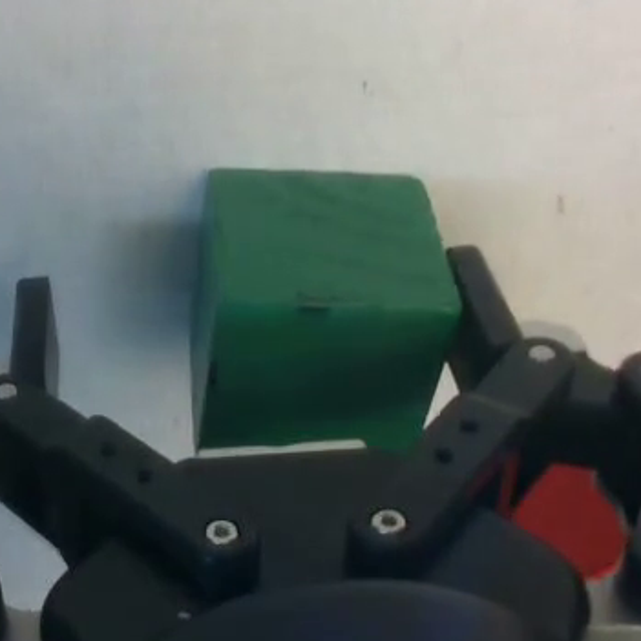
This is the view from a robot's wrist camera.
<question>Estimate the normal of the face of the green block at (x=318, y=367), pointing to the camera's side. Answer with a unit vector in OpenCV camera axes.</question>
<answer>x=0.09, y=0.65, z=-0.75</answer>
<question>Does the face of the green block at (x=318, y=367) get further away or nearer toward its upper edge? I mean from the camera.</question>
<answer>Nearer</answer>
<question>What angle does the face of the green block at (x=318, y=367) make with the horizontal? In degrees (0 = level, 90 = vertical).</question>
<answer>1°</answer>
